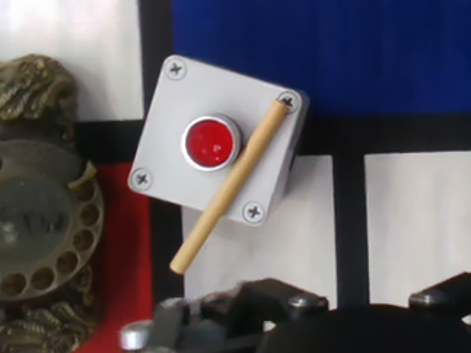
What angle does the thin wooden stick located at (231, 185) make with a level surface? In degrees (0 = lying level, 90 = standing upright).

1 deg

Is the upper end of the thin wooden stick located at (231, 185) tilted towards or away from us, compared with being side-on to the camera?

towards us

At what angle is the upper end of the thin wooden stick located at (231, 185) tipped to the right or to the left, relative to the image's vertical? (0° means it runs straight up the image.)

33 deg to the right

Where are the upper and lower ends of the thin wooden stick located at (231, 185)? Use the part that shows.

(284, 104) and (175, 272)

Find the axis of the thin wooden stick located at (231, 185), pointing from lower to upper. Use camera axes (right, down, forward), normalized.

(0.52, -0.83, -0.22)

